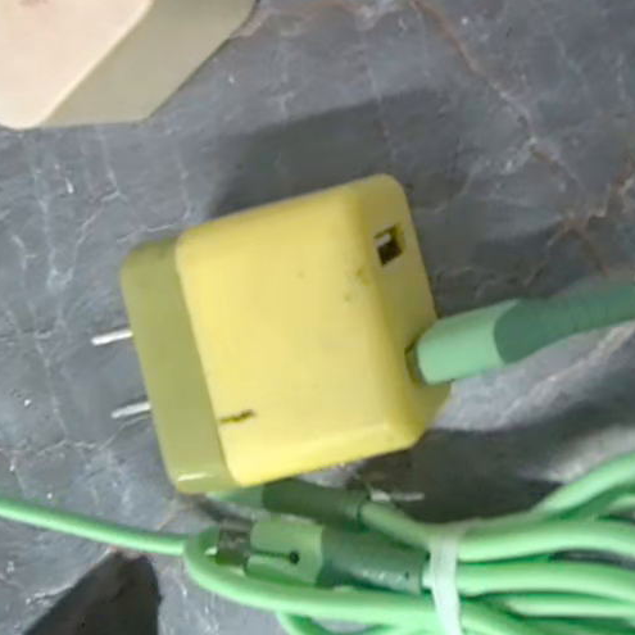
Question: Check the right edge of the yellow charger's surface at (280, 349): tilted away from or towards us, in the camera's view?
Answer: towards us

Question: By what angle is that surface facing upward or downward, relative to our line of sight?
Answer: 18 degrees downward

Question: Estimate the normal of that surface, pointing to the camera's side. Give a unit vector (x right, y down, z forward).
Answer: x=-0.46, y=0.25, z=-0.85

